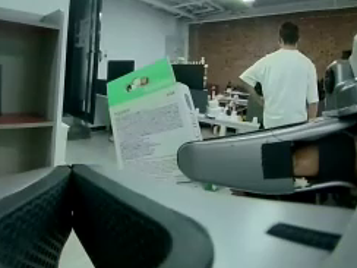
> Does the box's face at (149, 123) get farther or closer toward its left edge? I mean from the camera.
Farther.
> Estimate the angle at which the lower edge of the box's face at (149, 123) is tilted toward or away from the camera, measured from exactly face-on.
3 degrees away.
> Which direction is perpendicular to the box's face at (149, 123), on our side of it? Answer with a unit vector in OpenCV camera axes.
(-0.23, 0.10, -0.97)
